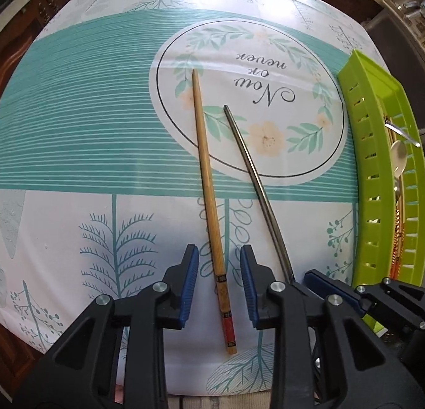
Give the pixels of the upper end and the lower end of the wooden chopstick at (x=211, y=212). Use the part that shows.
(x=194, y=69) and (x=232, y=354)

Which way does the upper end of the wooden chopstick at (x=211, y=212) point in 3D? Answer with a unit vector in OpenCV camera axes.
x=-0.13, y=-0.99, z=0.05

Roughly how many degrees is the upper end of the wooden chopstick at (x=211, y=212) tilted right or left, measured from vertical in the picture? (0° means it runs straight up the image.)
Left by 8°

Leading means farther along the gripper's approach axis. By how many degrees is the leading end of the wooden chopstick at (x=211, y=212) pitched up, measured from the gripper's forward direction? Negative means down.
70

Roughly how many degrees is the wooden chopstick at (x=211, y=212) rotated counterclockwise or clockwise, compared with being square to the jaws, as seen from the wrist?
Counterclockwise by 8°

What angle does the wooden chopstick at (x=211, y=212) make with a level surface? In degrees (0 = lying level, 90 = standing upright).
1°

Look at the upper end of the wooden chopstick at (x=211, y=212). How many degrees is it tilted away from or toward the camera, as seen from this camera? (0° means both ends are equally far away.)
0°

